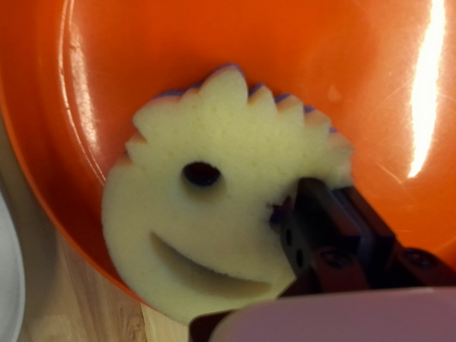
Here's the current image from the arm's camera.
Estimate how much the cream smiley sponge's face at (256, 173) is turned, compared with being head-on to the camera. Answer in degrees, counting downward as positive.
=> 18
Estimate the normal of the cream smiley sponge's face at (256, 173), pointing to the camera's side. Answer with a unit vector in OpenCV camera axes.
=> [-0.04, 0.30, -0.95]
